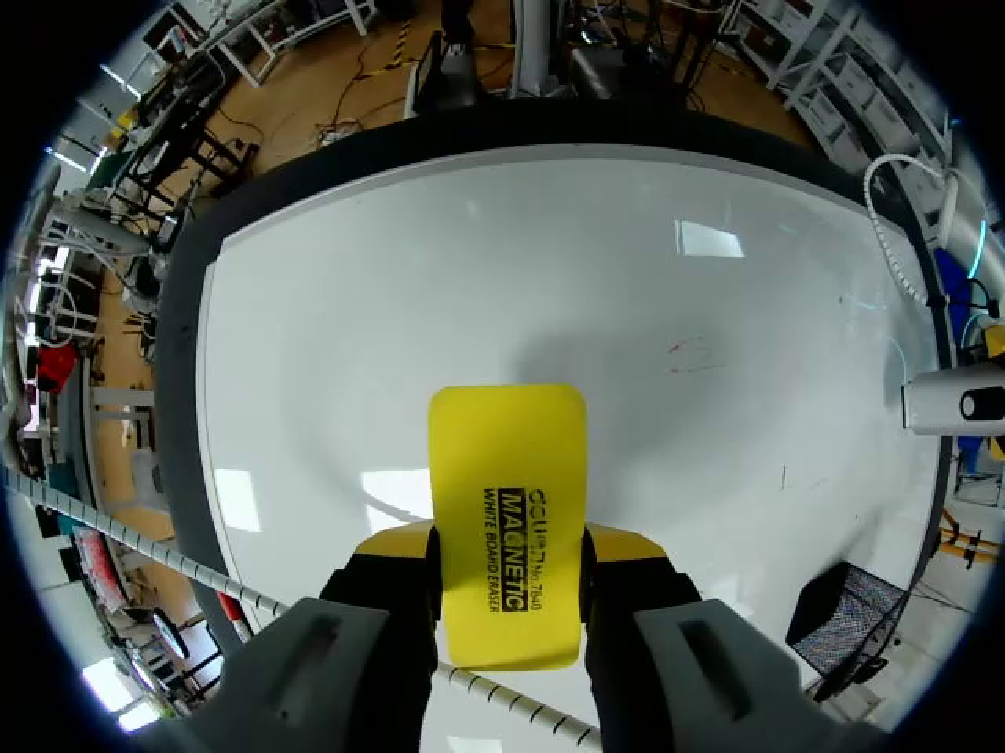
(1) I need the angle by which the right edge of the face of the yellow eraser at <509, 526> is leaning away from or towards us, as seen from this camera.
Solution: 0 degrees
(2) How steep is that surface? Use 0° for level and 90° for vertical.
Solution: 5 degrees
